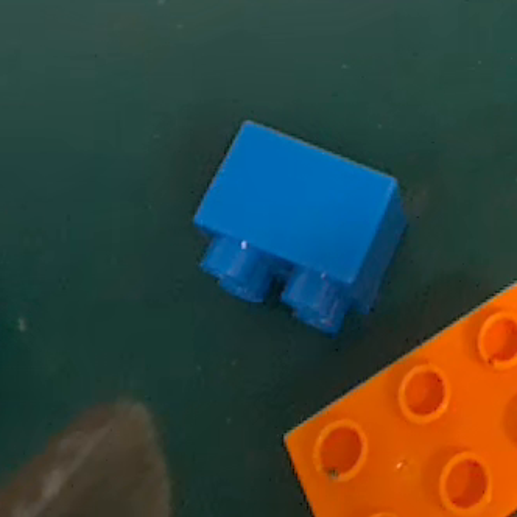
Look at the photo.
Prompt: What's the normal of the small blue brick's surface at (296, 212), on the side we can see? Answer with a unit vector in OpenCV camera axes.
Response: x=-0.18, y=-0.19, z=-0.97

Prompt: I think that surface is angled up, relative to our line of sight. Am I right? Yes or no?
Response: yes

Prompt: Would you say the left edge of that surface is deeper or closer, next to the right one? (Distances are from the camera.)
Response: deeper

